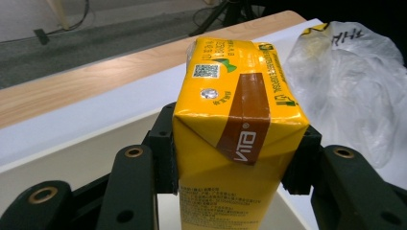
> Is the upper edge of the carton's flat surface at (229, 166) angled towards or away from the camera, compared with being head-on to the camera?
Towards the camera.
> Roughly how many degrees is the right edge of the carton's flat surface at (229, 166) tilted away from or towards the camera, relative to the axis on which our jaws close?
4 degrees towards the camera.
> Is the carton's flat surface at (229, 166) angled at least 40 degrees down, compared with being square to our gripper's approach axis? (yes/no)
No.
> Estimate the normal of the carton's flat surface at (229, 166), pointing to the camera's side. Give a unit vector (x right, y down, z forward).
[-0.07, 0.57, -0.82]
